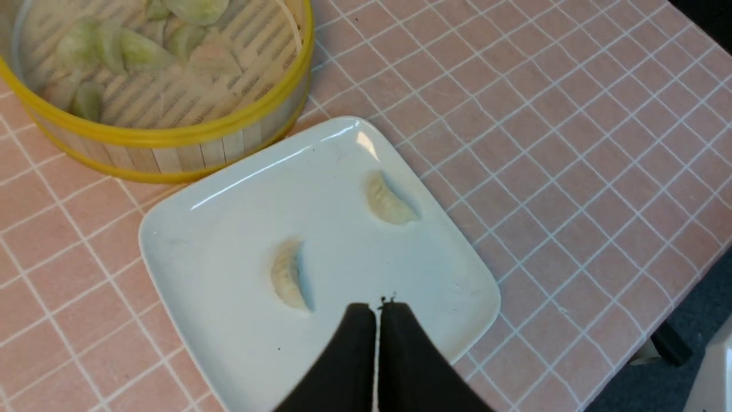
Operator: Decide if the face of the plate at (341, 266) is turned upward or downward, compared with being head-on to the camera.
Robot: Up.
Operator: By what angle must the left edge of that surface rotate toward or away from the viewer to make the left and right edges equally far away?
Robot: Turn it away from the viewer by 9°.
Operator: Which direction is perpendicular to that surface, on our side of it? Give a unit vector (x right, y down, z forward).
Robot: [0.19, -0.43, -0.88]
